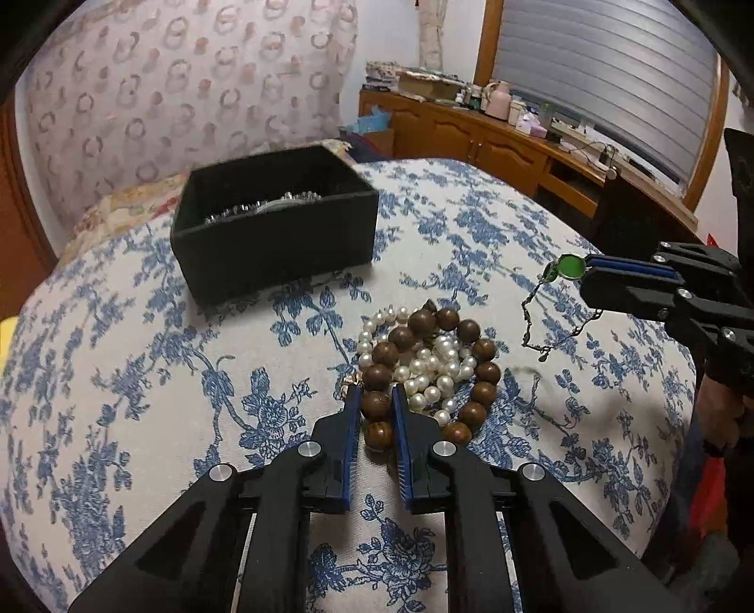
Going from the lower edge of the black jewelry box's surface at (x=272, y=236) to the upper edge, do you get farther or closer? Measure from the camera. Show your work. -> Normal (right, down, forward): (0.43, 0.70, -0.57)
Result: closer
